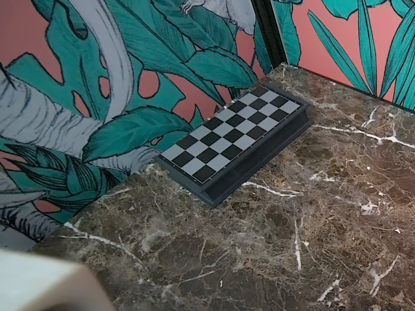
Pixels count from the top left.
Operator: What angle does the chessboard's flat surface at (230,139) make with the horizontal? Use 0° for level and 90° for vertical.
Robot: 1°.
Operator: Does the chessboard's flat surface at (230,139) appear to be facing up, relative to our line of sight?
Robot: Yes.
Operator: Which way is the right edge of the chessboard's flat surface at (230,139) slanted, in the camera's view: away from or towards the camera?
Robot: Towards the camera.
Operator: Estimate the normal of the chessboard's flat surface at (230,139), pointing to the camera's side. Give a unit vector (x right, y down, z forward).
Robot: (-0.41, -0.70, -0.59)
